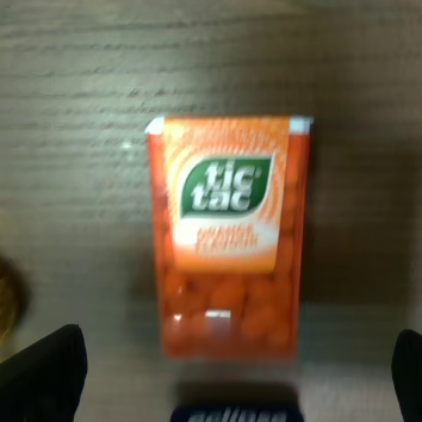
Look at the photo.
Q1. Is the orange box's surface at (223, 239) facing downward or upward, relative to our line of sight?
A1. downward

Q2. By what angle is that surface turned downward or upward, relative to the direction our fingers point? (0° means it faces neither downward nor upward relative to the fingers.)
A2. upward by 13 degrees

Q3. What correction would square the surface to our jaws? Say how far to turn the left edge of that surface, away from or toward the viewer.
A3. turn it away from the viewer by 3 degrees

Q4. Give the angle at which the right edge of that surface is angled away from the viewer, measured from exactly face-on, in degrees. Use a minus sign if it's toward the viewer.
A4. -2

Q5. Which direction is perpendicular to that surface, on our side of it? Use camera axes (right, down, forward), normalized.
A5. x=-0.07, y=0.23, z=-0.97

